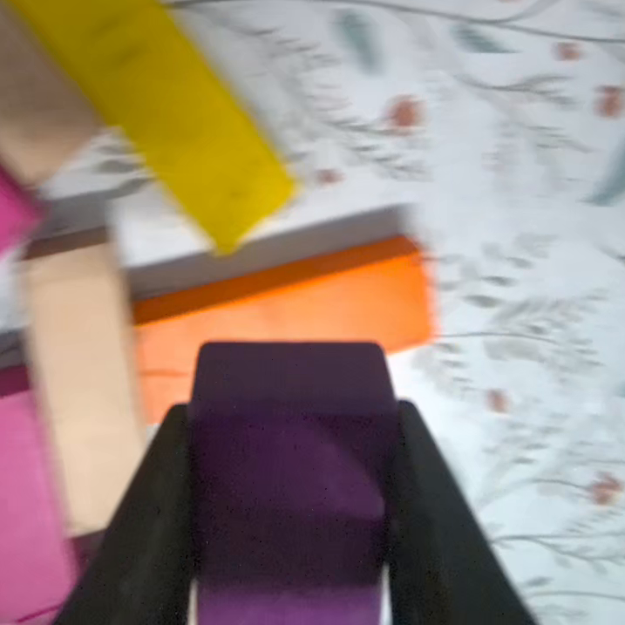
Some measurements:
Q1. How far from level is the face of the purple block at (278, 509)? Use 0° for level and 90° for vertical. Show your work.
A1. Normal (right, down, forward): x=0.09, y=0.49, z=-0.86
Up: x=0.27, y=0.41, z=-0.87
Result: 11°

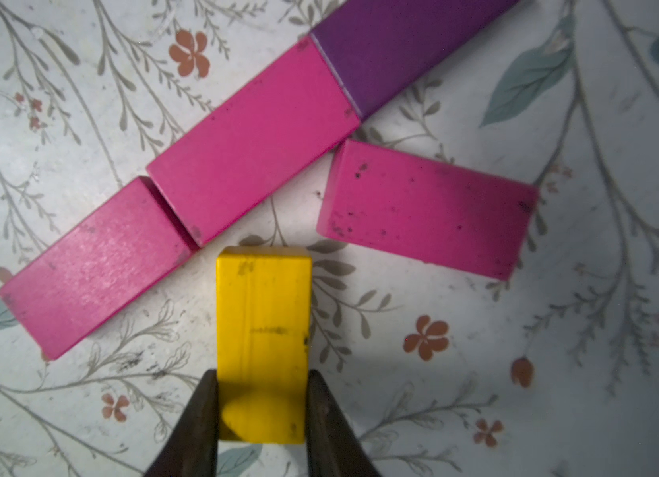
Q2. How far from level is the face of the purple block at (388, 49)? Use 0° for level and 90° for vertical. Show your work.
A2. Normal (right, down, forward): x=0.20, y=0.12, z=-0.97
Up: x=0.21, y=0.15, z=-0.97
Result: 2°

